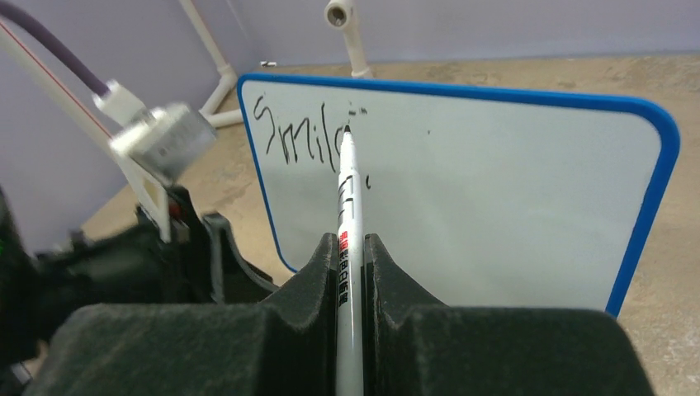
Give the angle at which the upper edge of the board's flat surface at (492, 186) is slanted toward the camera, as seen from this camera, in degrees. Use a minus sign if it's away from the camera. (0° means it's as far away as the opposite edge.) 26
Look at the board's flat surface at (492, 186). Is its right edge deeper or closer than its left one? Closer
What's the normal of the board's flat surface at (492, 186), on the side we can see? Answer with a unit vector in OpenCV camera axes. x=-0.59, y=0.45, z=-0.67
